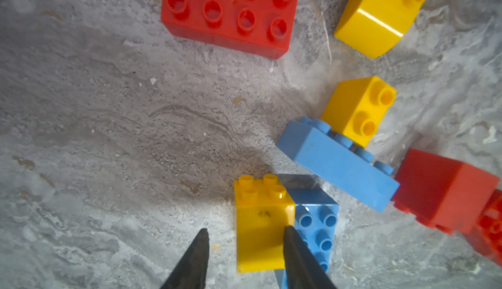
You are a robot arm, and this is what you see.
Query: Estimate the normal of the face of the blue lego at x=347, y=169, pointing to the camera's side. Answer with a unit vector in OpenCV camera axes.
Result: (0.13, 0.25, -0.96)
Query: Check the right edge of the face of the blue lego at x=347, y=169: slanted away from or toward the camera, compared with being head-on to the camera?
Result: away
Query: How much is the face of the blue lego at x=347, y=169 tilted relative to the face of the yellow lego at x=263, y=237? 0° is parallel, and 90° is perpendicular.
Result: 2 degrees
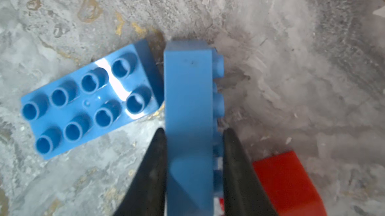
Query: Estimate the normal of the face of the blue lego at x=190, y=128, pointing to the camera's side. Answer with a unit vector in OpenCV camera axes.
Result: (0.01, 0.30, -0.95)
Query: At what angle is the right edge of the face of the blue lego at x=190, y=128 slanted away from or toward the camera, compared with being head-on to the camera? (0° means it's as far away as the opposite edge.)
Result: 0 degrees
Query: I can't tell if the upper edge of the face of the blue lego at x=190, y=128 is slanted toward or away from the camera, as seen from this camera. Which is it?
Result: toward
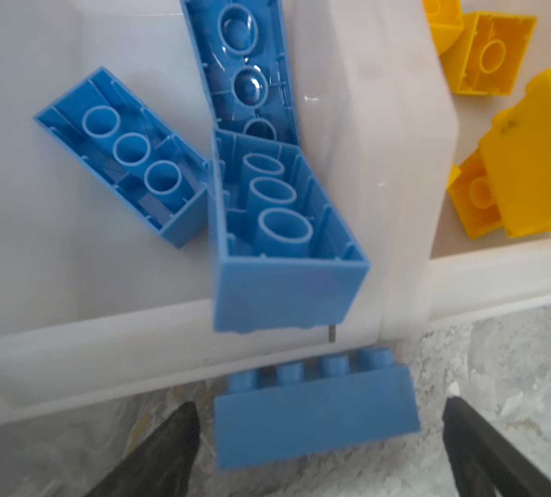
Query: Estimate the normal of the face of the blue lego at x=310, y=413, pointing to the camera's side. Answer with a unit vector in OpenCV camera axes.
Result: (-0.05, -0.25, -0.97)
